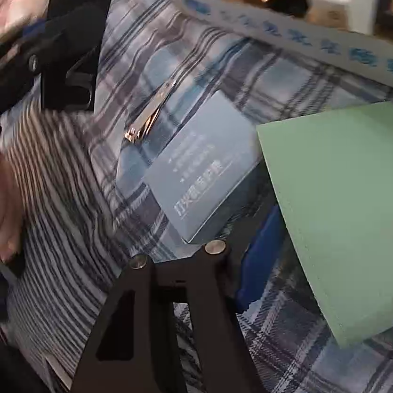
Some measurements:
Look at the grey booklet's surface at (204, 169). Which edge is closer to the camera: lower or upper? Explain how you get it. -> Normal (right, down, forward): [-0.53, -0.19, -0.83]
Result: the lower edge
